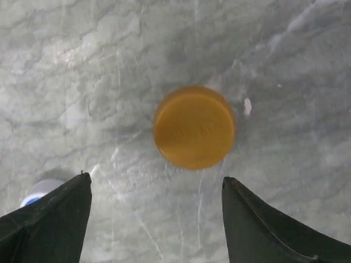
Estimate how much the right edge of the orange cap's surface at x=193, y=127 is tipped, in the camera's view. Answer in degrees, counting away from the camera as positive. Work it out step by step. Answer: Normal (right, down, forward): (-0.05, 0.30, -0.95)
Result: 0
